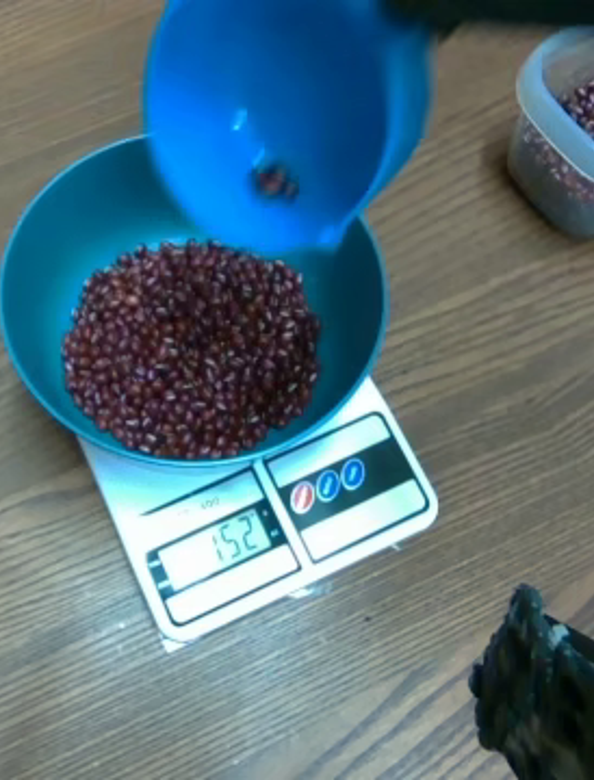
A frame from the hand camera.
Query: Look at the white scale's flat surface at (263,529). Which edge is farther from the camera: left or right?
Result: Right.
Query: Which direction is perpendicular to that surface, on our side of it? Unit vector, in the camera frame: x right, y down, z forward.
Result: x=0.19, y=-0.31, z=-0.93
